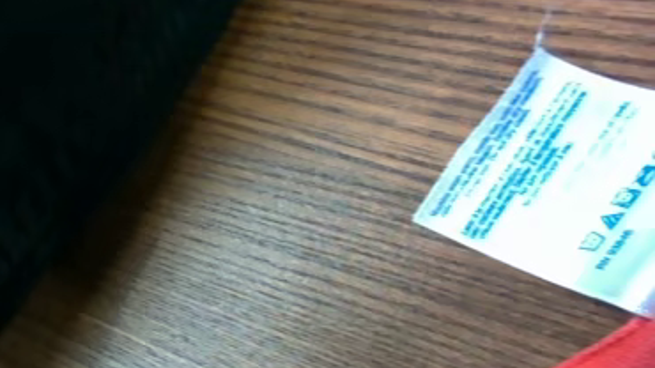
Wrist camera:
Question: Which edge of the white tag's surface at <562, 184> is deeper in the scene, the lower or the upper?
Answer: The upper edge.

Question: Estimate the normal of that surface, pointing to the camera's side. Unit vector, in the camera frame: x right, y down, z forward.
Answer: [-0.22, -0.17, -0.96]

